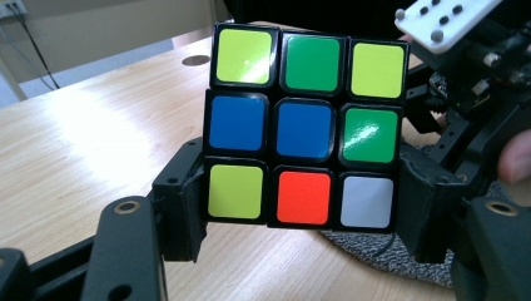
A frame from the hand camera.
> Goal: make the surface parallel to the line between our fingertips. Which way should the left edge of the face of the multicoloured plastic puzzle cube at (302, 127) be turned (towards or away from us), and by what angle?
Turn it towards us by 2 degrees.
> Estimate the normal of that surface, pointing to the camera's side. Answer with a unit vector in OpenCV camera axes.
x=-0.03, y=0.01, z=-1.00
